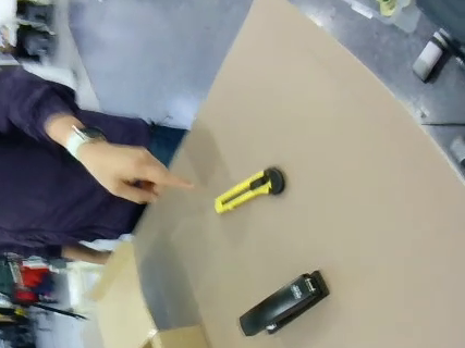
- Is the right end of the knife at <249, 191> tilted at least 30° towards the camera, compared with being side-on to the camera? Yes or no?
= Yes.
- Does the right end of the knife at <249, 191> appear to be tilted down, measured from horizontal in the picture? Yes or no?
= No.
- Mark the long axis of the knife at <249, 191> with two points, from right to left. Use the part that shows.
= <284, 174> and <214, 207>
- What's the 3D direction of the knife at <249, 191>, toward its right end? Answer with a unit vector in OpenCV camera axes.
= (0.58, -0.32, -0.75)
